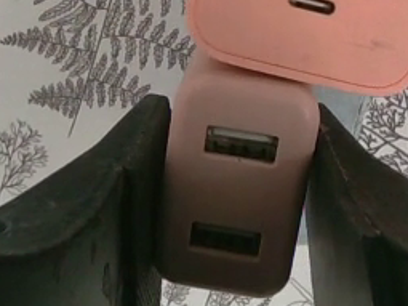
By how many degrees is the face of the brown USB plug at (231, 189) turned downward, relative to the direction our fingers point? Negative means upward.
-41
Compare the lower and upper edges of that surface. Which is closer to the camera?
upper
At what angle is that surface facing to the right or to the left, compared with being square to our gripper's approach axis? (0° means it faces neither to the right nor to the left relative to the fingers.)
left by 3°
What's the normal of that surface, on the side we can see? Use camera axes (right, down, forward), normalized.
x=-0.10, y=0.33, z=-0.94
